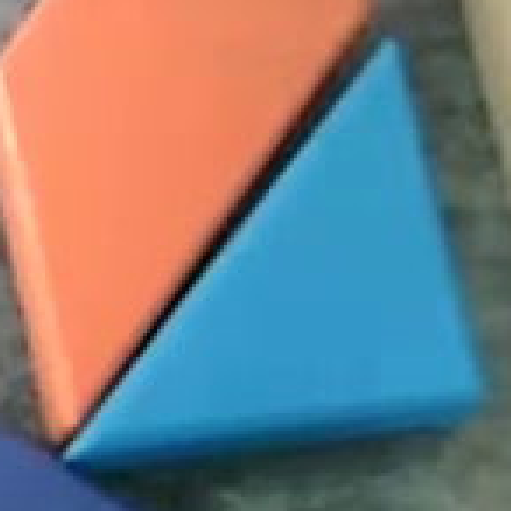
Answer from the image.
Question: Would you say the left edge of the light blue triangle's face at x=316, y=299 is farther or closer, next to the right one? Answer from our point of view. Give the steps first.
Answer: Normal (right, down, forward): [0.13, -0.36, -0.92]
Result: closer

